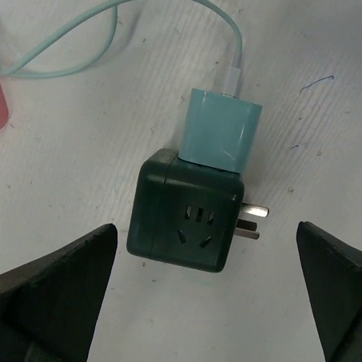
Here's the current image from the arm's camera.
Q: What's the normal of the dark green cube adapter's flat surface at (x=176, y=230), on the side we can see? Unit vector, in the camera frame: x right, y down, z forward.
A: [-0.14, 0.23, -0.96]
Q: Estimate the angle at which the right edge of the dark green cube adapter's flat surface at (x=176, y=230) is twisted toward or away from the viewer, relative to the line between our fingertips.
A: toward by 1°
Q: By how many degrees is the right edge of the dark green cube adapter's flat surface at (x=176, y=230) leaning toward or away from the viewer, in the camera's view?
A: toward by 9°
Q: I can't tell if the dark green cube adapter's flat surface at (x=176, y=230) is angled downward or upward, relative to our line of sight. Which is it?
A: down
